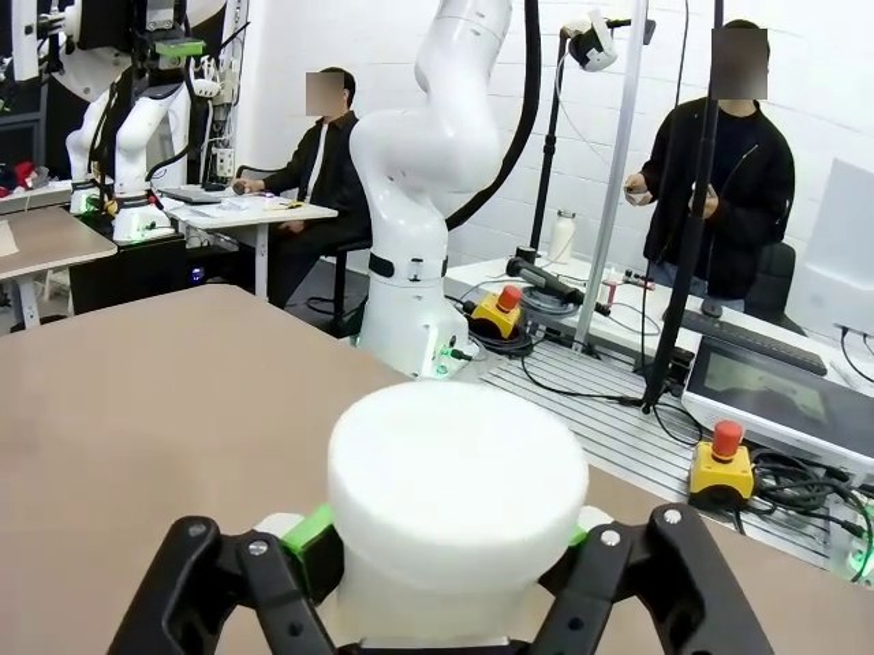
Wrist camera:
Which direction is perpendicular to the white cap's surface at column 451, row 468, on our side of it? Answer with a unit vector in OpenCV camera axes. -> (0.05, -0.89, -0.44)
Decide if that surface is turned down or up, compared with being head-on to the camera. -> up
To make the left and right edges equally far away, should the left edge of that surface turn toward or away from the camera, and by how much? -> turn it 5 deg away from the camera
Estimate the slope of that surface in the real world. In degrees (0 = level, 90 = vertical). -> 6 deg
